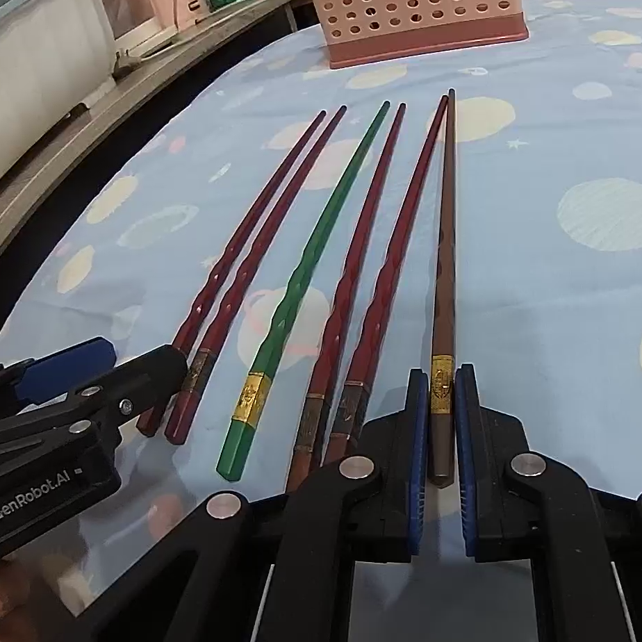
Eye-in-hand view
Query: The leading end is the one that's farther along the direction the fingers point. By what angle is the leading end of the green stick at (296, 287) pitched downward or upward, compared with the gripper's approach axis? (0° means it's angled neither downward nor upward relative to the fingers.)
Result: Up by 34°
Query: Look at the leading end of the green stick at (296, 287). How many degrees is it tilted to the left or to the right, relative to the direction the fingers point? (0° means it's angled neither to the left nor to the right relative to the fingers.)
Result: Right by 9°
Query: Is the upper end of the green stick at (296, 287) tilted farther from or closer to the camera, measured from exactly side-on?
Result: Farther
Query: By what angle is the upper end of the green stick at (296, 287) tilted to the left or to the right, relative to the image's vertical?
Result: Right by 23°
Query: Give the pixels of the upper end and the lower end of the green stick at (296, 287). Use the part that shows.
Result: (388, 102) and (225, 479)
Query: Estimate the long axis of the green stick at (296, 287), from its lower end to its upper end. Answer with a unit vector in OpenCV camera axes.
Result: x=0.30, y=-0.81, z=0.50
